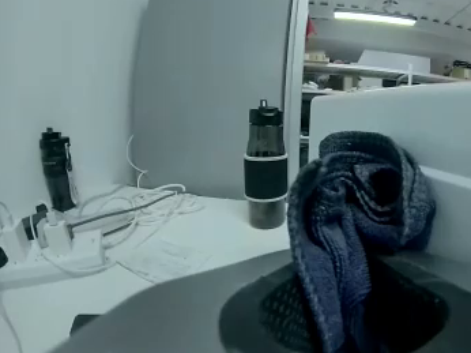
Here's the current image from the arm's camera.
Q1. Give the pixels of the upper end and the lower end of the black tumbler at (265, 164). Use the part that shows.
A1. (265, 100) and (268, 228)

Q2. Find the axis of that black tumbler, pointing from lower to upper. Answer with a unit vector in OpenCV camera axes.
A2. (-0.05, -0.98, -0.19)

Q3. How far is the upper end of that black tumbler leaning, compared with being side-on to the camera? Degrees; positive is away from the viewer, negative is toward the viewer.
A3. -9

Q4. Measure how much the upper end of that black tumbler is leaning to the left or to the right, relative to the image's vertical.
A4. 1 deg to the left.

